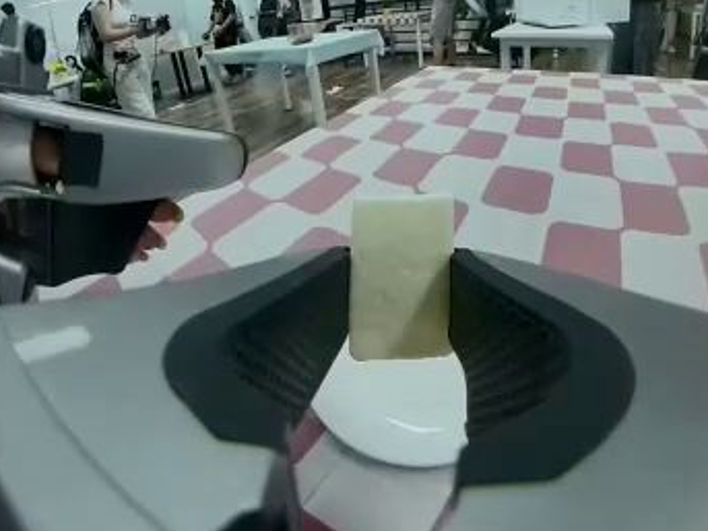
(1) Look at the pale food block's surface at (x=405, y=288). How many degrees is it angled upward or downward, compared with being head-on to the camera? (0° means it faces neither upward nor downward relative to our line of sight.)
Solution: downward by 17°
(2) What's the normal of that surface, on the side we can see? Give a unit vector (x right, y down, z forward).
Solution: [-0.12, 0.23, -0.97]
